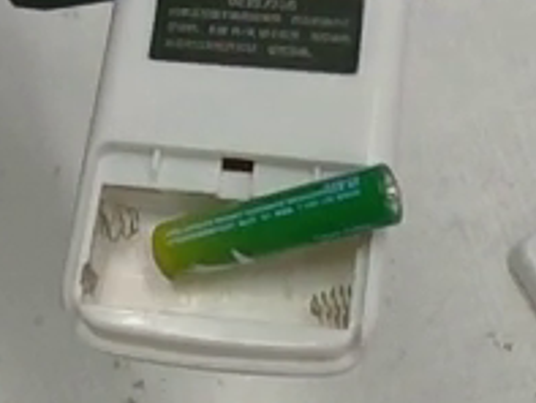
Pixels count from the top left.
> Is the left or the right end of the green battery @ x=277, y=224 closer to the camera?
right
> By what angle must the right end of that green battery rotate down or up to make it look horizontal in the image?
turn it 13 deg down
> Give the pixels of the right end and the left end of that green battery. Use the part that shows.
x=400, y=195 and x=152, y=254
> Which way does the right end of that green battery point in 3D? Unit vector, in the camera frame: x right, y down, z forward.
(0.94, -0.23, -0.25)
